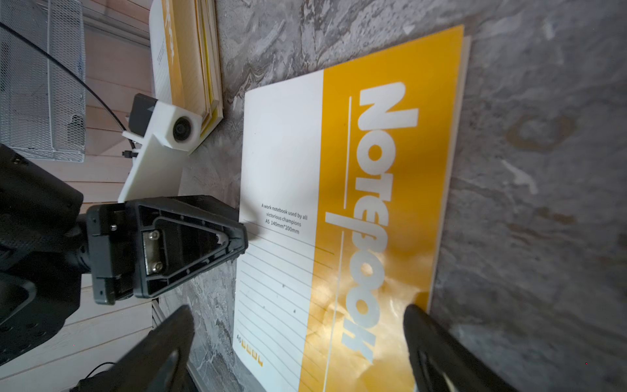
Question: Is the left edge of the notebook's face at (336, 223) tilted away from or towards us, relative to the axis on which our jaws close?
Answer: Away

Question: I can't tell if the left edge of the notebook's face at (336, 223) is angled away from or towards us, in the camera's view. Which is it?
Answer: Away

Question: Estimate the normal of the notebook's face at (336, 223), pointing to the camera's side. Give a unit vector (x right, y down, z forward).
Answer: x=-0.69, y=0.03, z=-0.72

